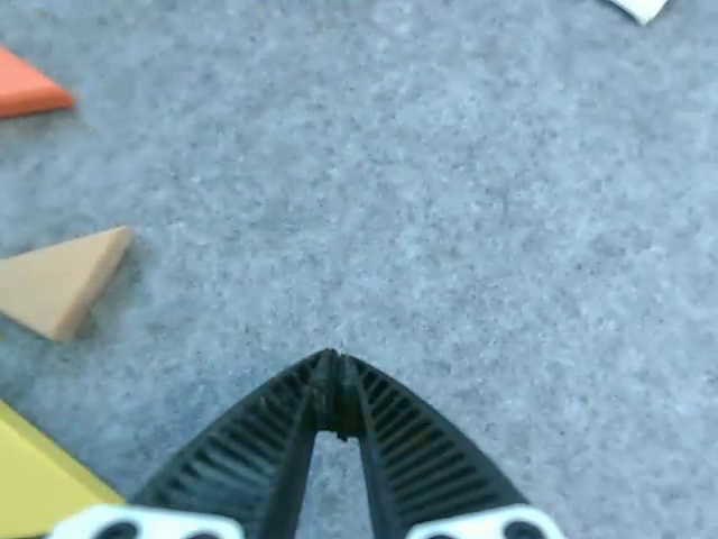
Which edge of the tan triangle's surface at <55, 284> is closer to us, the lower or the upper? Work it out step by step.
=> Normal (right, down, forward): x=0.01, y=-0.16, z=-0.99
Result: Lower.
